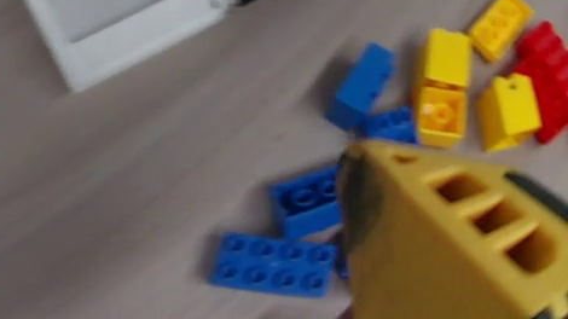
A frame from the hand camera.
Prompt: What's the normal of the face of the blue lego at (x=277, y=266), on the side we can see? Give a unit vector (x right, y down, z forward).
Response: [0.12, -0.28, -0.95]

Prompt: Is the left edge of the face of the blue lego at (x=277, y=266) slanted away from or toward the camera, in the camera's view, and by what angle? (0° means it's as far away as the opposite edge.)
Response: Toward by 7 deg.

